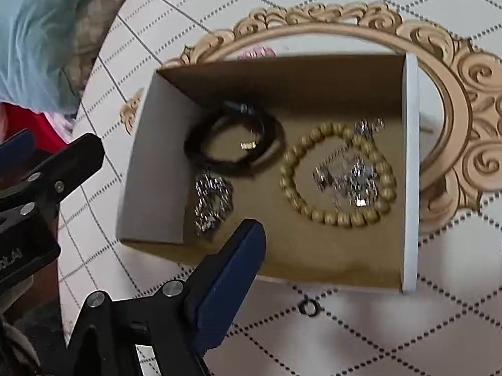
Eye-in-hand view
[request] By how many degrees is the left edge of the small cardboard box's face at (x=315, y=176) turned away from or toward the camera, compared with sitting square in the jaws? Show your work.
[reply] Normal (right, down, forward): x=-0.44, y=-0.15, z=-0.89
Line between the fingertips: x=0.91, y=0.04, z=-0.41
Result: 3 degrees away
